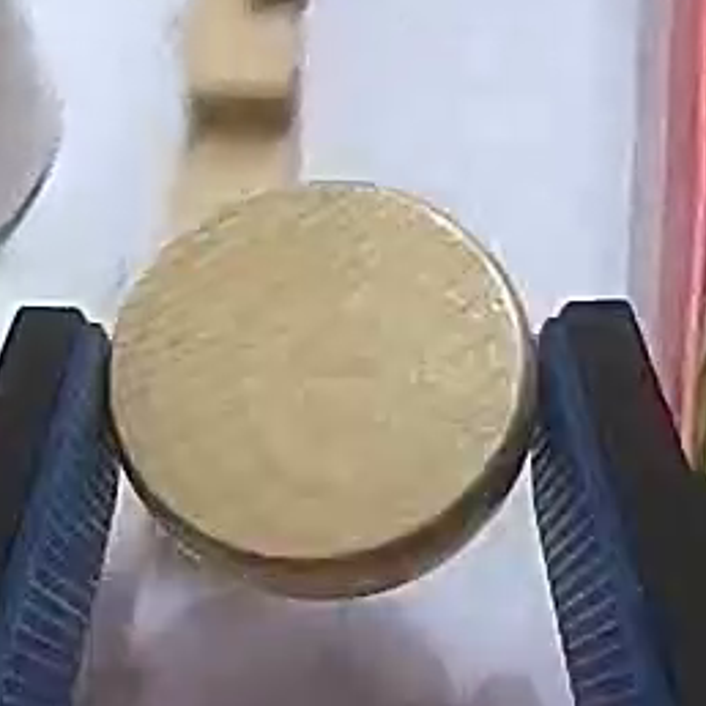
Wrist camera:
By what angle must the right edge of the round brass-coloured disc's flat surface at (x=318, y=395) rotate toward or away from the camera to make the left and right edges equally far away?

Turn it away from the camera by 4 degrees

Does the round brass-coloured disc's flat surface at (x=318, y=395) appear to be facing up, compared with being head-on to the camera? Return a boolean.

True

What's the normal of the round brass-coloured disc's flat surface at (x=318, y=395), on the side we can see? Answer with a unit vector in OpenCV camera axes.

(-0.05, -0.36, -0.93)

